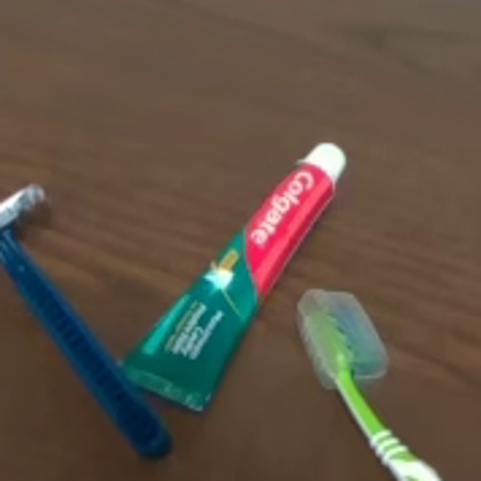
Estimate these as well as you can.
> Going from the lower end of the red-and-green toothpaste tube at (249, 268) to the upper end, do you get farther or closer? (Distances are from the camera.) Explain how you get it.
Ends: upper (337, 148); lower (154, 397)
Axis, lower to upper (right, down, forward): (0.48, -0.62, 0.61)
Result: farther
